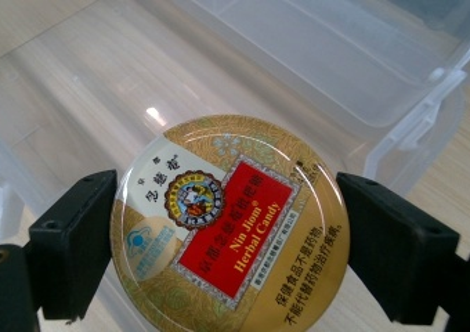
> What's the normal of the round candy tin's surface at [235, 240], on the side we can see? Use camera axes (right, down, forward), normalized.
[0.14, -0.19, -0.97]
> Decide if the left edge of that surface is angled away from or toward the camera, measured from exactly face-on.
toward
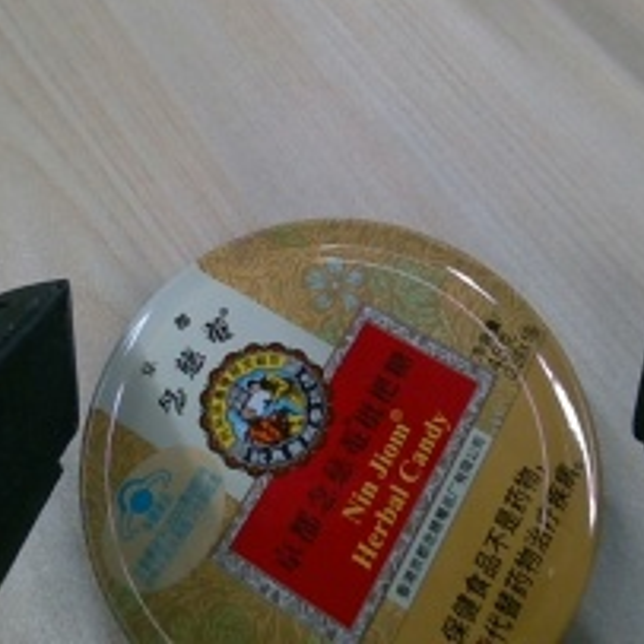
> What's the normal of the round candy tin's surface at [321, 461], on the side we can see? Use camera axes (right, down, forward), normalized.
[0.01, -0.30, -0.95]
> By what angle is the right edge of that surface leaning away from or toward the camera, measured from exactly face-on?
1° away
